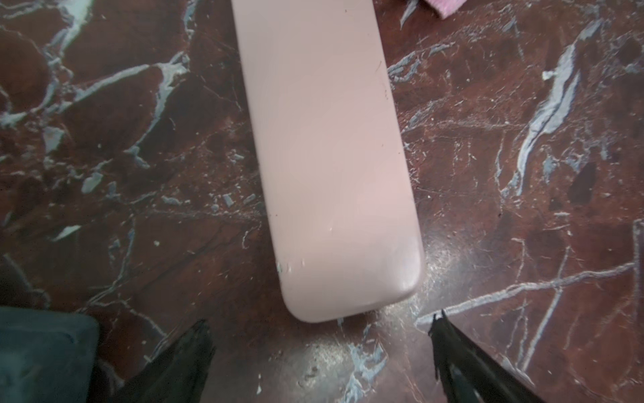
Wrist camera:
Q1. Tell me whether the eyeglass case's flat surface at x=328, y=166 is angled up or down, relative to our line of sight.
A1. up

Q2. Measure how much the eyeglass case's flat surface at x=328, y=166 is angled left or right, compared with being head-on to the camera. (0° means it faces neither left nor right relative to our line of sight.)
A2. 4° right

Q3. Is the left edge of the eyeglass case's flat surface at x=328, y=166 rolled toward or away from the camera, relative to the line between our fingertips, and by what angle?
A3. 2° toward

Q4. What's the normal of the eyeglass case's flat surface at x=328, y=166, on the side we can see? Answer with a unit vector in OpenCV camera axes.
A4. x=0.03, y=-0.07, z=-1.00

